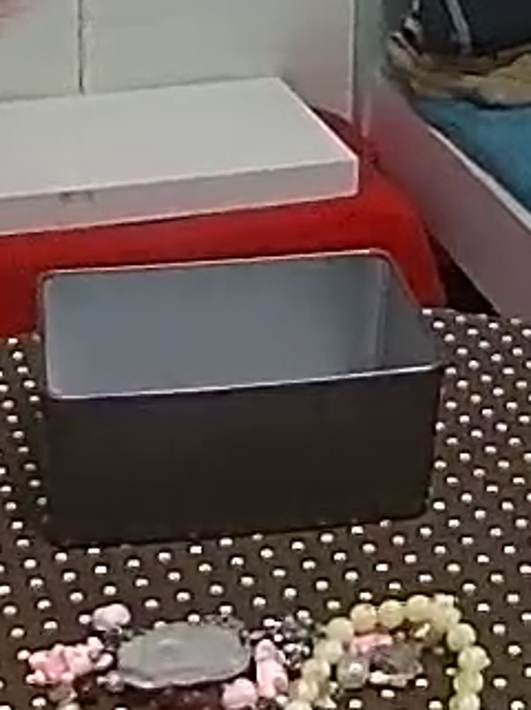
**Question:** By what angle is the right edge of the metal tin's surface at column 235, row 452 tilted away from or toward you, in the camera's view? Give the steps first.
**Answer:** Normal (right, down, forward): [0.17, 0.52, -0.84]
Result: 11 deg away from me.

